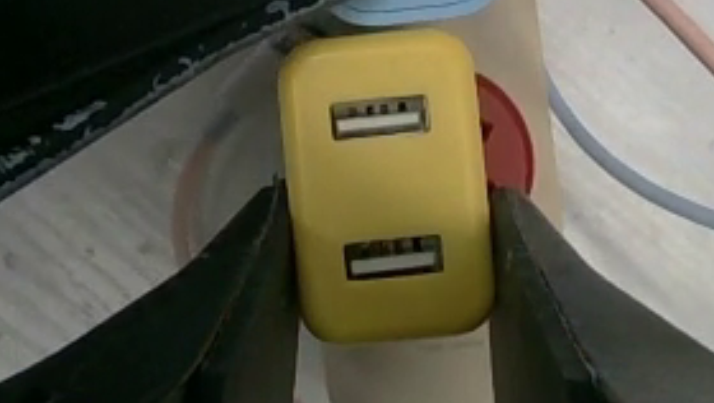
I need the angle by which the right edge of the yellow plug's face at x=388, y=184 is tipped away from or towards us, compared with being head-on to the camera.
2 degrees away

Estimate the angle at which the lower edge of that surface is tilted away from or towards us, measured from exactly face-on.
6 degrees away

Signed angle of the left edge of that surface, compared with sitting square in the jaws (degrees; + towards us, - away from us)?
3

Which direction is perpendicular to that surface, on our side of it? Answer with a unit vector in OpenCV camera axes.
(0.01, 0.11, -0.99)

